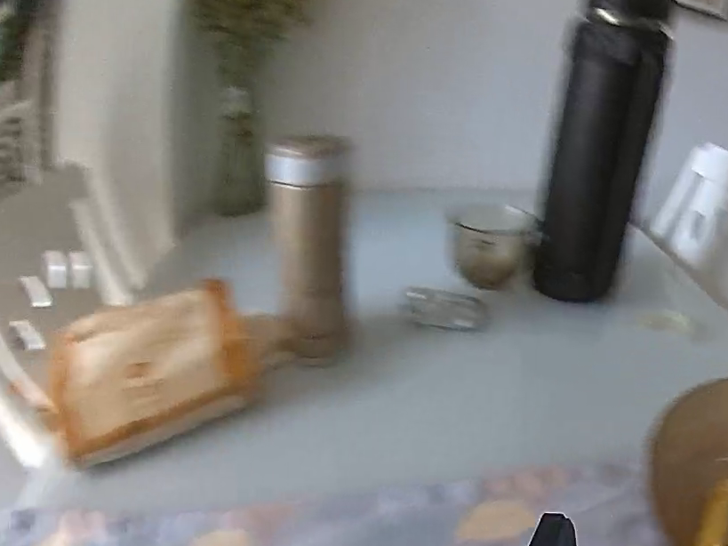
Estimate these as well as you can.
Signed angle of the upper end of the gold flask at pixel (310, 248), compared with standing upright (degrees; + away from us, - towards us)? 2
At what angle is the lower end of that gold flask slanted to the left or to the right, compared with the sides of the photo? 2 deg to the right
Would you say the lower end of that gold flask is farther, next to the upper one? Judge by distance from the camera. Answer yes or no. yes
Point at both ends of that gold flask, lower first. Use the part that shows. (320, 361) and (310, 136)
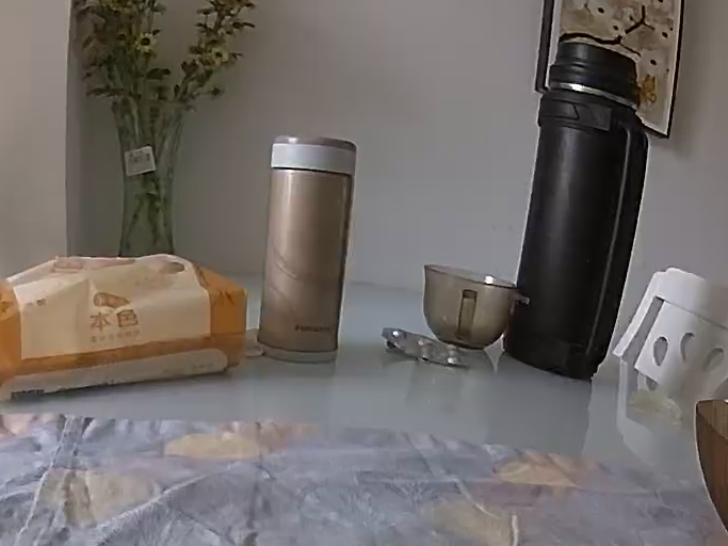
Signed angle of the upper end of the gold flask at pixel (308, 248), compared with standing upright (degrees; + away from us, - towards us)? 1
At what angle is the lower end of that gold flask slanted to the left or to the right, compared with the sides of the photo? 3 deg to the left
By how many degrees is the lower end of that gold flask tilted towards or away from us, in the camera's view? 4 deg away from us
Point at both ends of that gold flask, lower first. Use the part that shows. (302, 362) and (313, 136)
